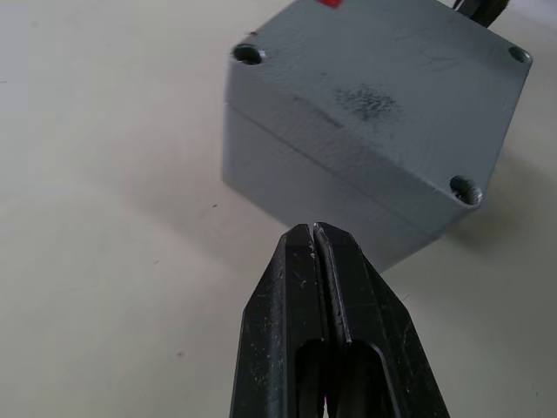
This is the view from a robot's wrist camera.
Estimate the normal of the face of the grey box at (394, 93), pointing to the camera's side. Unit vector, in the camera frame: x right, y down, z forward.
x=0.19, y=-0.45, z=-0.87
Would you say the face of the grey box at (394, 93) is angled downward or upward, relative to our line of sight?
Upward
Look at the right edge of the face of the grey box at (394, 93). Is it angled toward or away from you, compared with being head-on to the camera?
Away from me
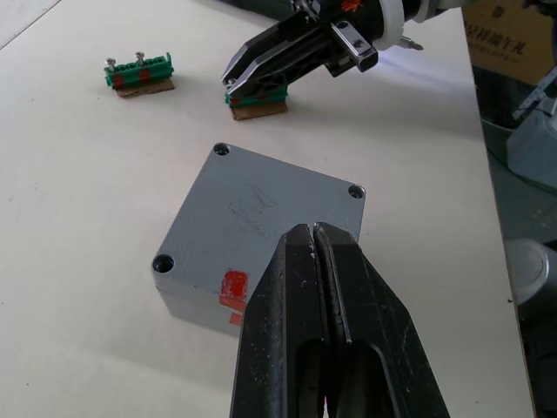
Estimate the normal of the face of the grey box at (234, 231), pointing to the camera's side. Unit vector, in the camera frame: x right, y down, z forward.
x=0.14, y=-0.54, z=-0.83
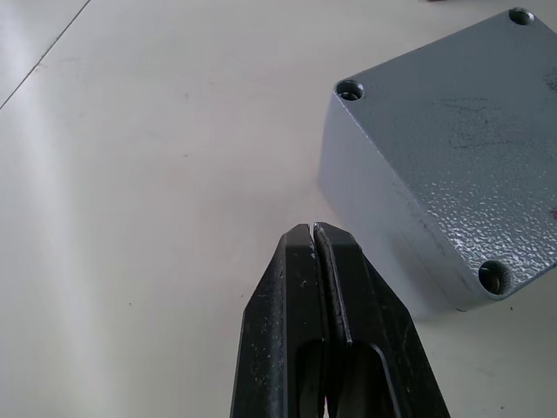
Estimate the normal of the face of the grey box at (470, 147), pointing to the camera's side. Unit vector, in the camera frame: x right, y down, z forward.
x=-0.01, y=-0.40, z=-0.92
